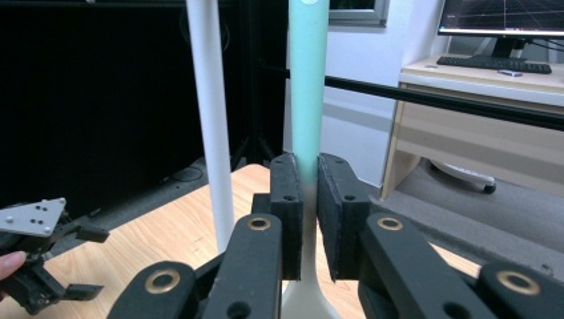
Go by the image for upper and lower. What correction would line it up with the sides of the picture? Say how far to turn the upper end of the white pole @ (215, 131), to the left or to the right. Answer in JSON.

{"turn": "right", "degrees": 6}

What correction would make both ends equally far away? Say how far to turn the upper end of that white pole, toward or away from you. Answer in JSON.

{"turn": "away", "degrees": 24}

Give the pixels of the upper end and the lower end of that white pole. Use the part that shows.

(201, 0) and (228, 250)

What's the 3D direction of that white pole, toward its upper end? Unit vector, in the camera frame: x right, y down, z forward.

[0.00, -0.89, -0.45]

